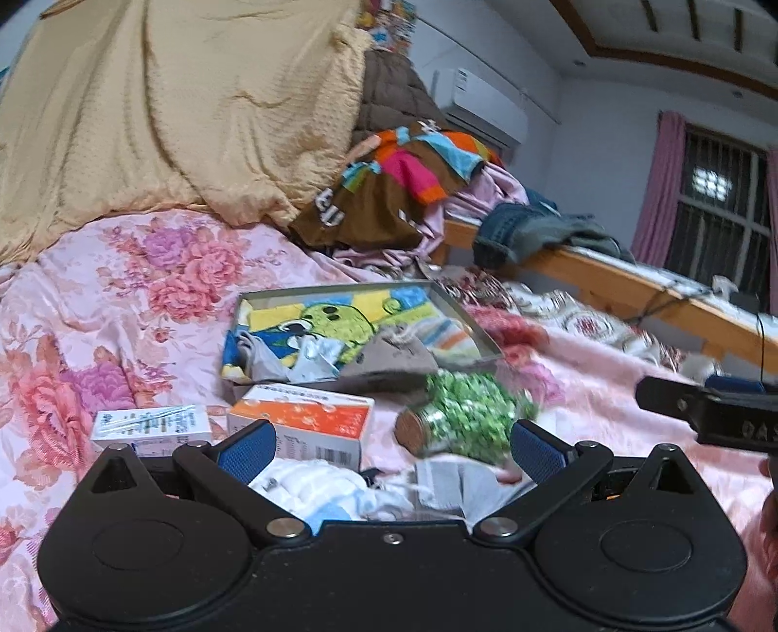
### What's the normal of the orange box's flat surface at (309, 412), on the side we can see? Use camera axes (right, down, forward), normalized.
x=0.10, y=-0.95, z=-0.28

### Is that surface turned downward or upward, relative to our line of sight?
up

